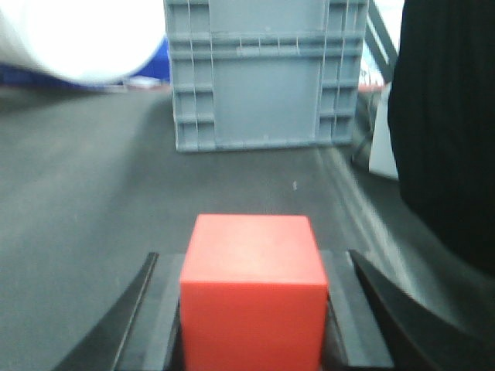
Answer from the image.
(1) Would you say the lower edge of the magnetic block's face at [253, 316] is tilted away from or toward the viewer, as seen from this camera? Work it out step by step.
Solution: Normal (right, down, forward): [0.02, 0.36, -0.93]
Result: away
